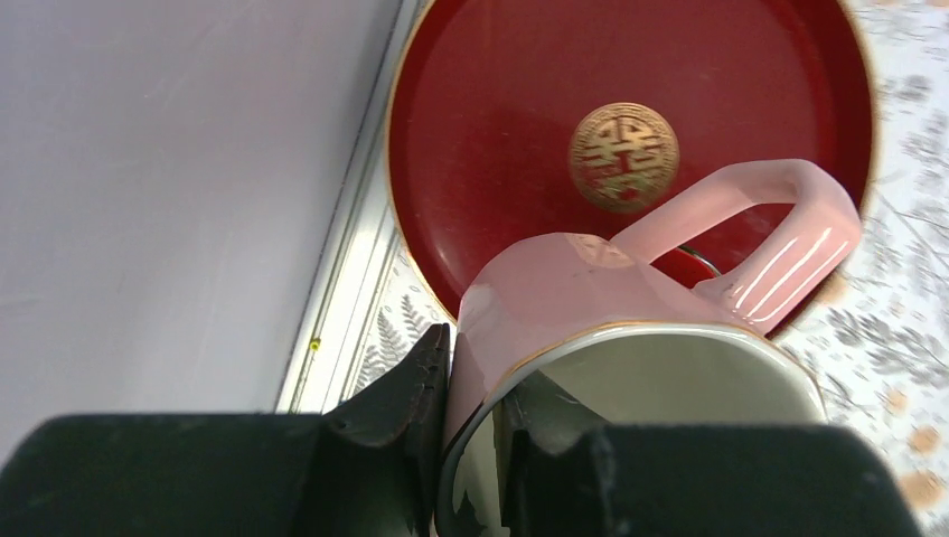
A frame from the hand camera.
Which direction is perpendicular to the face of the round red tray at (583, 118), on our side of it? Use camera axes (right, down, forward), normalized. x=0.00, y=0.12, z=-0.99
